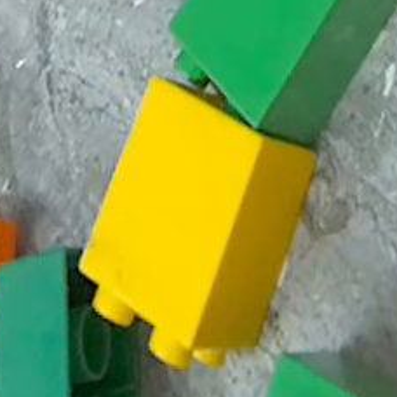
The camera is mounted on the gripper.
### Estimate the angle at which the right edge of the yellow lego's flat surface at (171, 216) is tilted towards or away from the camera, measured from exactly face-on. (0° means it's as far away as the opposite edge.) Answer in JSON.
{"direction": "towards", "degrees": 29}

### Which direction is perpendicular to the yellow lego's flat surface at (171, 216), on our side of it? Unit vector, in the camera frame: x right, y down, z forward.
(-0.47, -0.08, -0.88)

